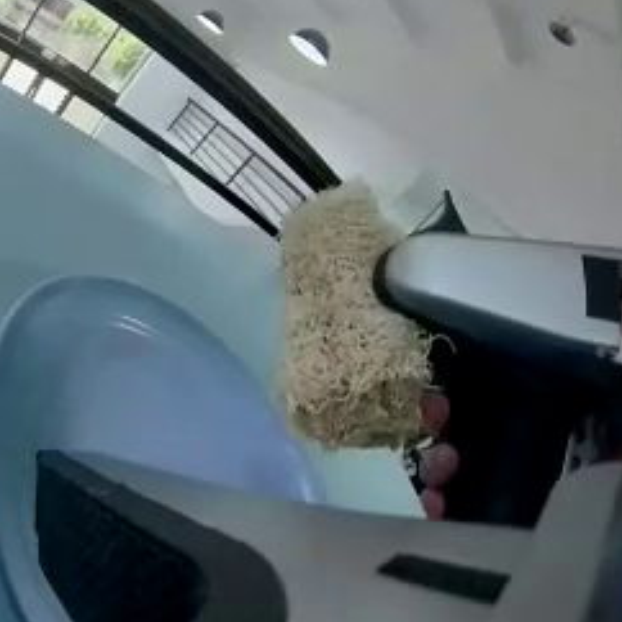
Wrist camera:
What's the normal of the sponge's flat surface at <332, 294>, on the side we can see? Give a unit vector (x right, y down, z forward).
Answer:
(-0.12, -0.31, -0.94)
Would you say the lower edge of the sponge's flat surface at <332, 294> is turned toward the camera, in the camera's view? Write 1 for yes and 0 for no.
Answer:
1
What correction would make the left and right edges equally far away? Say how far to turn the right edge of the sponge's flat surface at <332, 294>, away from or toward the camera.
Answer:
Turn it 5° away from the camera.
